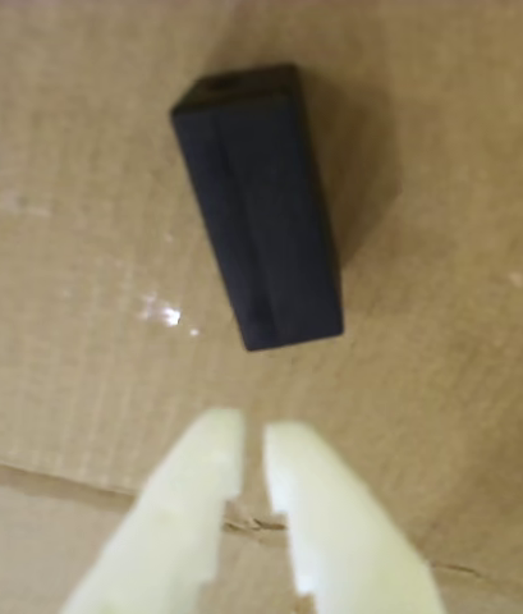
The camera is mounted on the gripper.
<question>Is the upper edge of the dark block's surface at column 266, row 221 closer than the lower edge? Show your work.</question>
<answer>Normal (right, down, forward): [0.01, 0.63, -0.78]
Result: Yes</answer>
